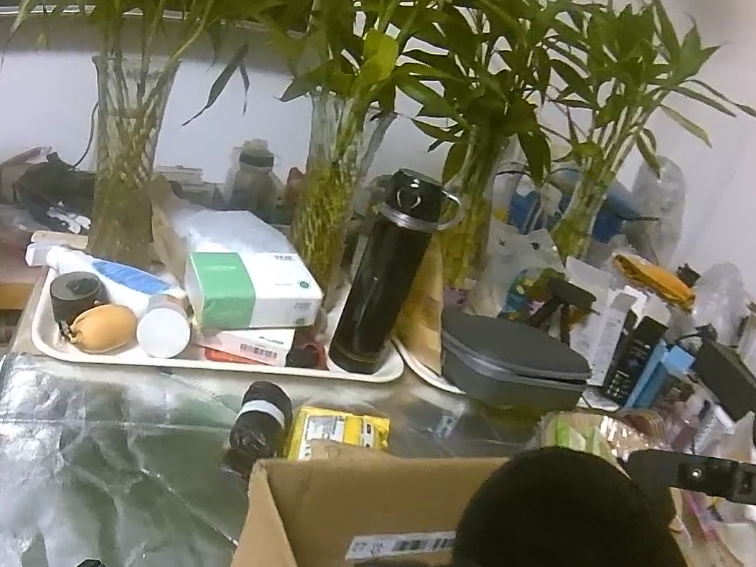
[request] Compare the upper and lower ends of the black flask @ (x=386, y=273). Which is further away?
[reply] Lower.
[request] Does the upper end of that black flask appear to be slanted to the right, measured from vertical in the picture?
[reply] Yes.
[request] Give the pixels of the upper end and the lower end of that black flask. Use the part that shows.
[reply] (x=425, y=176) and (x=345, y=370)
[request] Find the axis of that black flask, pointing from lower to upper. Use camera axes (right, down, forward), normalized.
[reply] (0.37, -0.86, -0.35)
